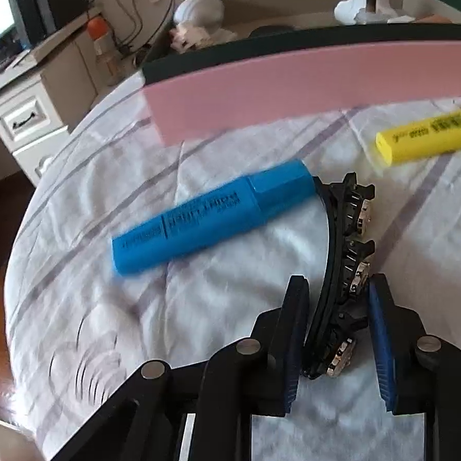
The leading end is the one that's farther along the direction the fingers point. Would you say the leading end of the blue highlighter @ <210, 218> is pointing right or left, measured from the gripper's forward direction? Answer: Right.
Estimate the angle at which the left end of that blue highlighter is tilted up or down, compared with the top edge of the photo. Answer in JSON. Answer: {"direction": "down", "degrees": 23}
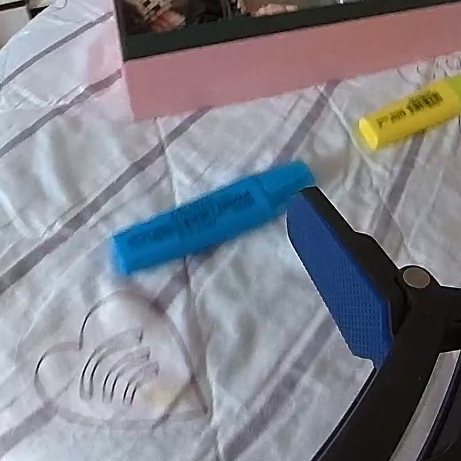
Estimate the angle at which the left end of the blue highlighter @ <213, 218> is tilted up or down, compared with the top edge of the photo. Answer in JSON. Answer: {"direction": "down", "degrees": 25}
